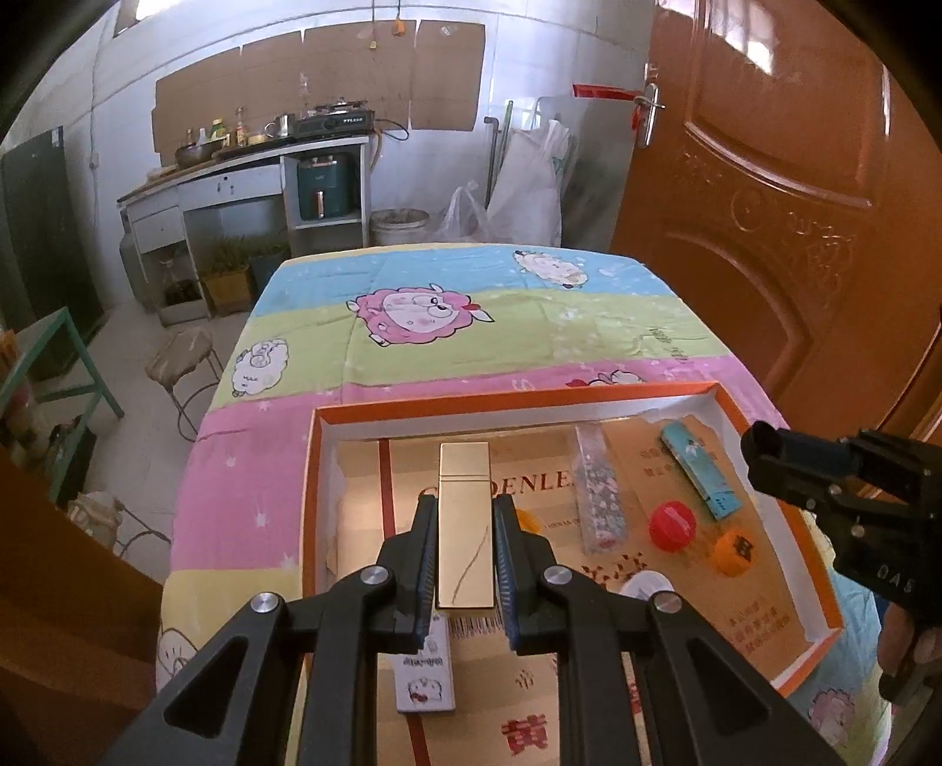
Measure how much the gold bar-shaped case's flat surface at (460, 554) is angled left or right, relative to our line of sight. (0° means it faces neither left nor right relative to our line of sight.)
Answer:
3° right
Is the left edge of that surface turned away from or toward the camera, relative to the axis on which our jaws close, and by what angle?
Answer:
3° toward
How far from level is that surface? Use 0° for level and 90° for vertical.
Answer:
13°
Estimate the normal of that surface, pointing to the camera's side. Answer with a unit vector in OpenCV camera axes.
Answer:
x=0.08, y=-0.57, z=-0.82
